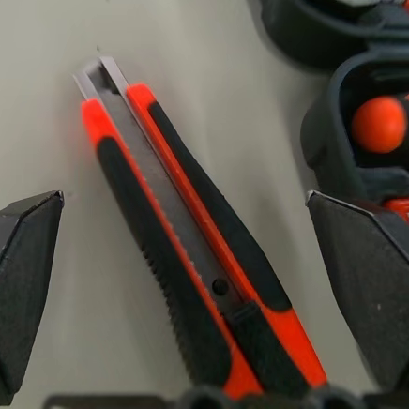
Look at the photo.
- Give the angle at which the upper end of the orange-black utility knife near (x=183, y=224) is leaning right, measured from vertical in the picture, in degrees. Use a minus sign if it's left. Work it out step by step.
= Ends: upper (x=84, y=66); lower (x=295, y=402)
Result: -32
